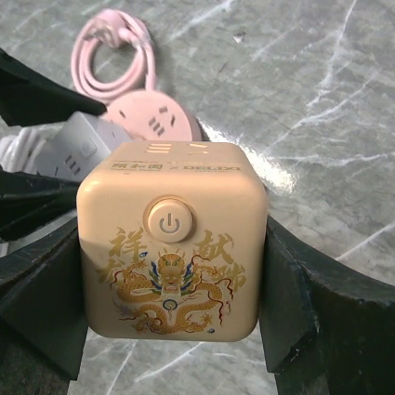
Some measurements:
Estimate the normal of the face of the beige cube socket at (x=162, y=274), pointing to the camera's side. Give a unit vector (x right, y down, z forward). (0.01, 0.30, -0.95)
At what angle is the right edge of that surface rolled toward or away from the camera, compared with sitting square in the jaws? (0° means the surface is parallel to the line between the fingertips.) 0 degrees
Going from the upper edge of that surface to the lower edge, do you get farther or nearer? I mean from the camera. Farther
